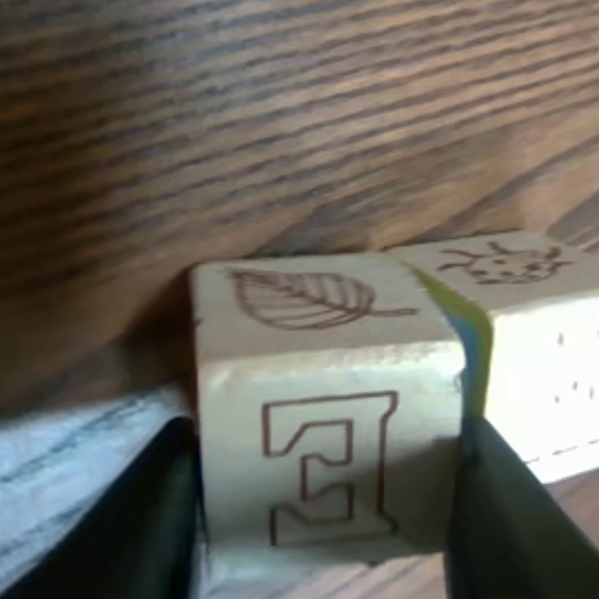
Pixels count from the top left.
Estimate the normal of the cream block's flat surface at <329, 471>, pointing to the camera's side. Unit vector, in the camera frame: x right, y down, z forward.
x=0.12, y=0.39, z=-0.91
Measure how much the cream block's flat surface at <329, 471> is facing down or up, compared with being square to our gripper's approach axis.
up by 11 deg
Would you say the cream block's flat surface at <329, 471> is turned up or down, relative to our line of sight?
down
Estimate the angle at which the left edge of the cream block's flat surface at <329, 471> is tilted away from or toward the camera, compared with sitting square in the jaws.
toward by 8 deg
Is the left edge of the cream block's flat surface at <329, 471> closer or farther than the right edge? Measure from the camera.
closer
